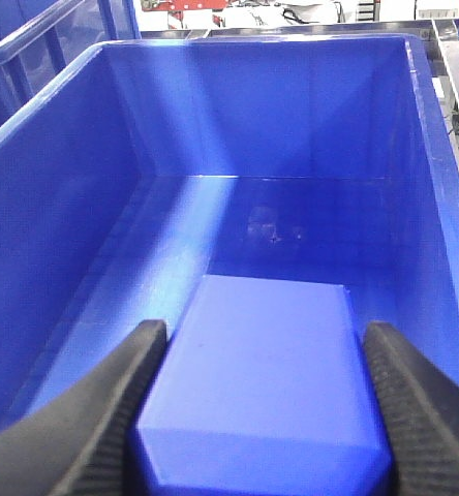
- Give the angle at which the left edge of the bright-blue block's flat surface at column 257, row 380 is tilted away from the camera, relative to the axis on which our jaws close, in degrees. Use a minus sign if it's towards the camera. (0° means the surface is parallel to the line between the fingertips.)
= -1
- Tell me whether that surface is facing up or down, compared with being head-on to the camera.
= Up.
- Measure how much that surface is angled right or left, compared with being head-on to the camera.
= 4° right.
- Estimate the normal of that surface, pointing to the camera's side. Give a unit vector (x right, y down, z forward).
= (0.02, -0.89, -0.46)
